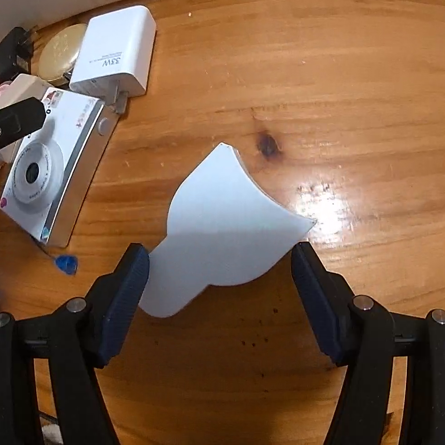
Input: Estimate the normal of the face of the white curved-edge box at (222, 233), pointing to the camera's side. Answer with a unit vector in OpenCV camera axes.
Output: (-0.15, -0.15, -0.98)
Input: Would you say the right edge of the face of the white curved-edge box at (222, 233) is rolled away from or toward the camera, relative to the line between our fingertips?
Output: Toward the camera
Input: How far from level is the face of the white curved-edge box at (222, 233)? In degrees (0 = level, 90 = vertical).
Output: 5°
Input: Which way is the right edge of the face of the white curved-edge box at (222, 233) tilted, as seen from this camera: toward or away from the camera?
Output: Toward the camera
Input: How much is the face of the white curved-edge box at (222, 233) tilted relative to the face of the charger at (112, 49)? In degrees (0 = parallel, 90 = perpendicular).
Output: 6°
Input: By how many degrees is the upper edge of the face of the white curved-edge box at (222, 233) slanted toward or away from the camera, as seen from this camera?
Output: Away from the camera by 7°
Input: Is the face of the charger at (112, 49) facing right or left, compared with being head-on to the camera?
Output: Left
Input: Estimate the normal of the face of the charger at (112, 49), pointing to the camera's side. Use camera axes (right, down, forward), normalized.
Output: (-0.15, -0.05, -0.99)
